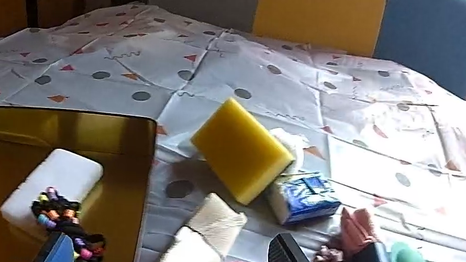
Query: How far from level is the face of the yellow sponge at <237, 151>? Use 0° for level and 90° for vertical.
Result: 48°
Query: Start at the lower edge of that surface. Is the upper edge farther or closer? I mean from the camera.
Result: Farther
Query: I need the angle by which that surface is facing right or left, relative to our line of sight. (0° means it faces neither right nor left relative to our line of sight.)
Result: Left by 28°
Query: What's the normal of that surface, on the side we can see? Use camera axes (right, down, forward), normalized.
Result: x=-0.45, y=-0.37, z=-0.81
